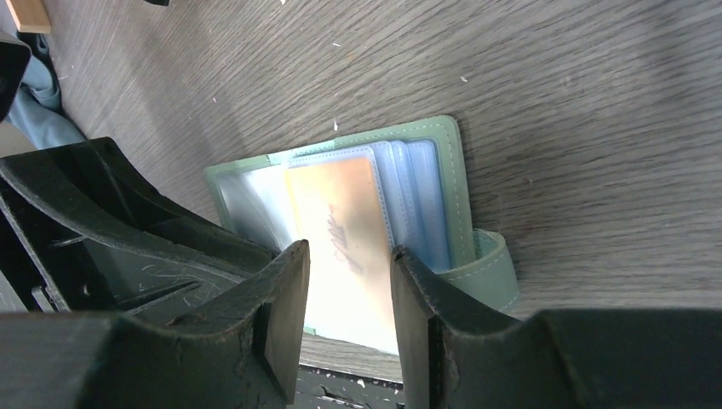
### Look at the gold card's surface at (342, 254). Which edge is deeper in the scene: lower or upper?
Lower

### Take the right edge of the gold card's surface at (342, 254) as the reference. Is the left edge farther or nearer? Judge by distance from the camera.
Farther

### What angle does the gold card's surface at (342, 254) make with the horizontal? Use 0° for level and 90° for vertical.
1 degree

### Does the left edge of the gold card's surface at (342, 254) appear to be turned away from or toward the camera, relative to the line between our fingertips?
Away

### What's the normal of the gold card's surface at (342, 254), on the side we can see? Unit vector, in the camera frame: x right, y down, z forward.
x=-0.63, y=0.27, z=-0.73

